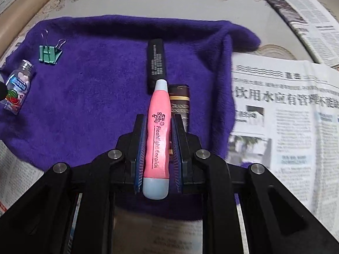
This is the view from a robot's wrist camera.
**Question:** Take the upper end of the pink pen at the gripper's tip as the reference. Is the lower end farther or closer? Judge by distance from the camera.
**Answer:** Closer.

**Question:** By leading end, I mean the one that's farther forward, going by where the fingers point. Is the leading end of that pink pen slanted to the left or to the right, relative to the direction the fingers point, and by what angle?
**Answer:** Right by 3 deg.

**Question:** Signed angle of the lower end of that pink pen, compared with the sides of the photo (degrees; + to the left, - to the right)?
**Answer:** 3

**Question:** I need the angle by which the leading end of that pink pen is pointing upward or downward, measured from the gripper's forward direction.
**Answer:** Up by 36 deg.

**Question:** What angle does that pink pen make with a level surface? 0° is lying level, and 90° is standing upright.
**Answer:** 2 deg.

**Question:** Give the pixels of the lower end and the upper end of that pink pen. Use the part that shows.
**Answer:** x=154, y=199 and x=161, y=79

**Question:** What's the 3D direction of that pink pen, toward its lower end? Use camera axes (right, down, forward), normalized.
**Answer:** (-0.02, 0.92, -0.38)

